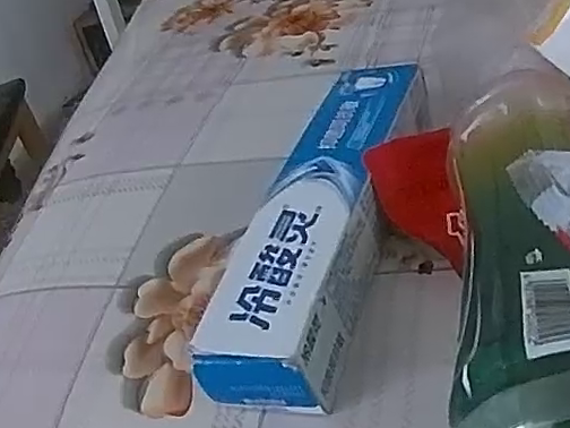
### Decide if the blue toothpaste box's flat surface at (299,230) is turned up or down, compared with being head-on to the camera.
up

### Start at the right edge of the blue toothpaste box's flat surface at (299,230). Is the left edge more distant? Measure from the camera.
yes

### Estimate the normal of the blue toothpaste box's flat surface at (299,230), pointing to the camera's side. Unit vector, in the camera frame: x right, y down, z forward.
(-0.30, -0.76, -0.58)

